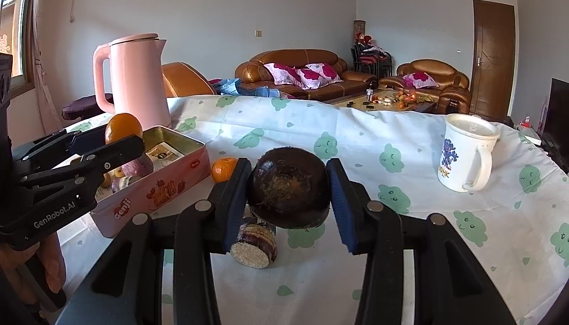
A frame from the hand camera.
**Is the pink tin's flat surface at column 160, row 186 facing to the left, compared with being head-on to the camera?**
no

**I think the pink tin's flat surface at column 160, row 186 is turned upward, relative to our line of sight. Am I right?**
no

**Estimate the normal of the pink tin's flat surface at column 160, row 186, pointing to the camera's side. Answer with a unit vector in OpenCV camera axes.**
[0.88, 0.20, -0.43]

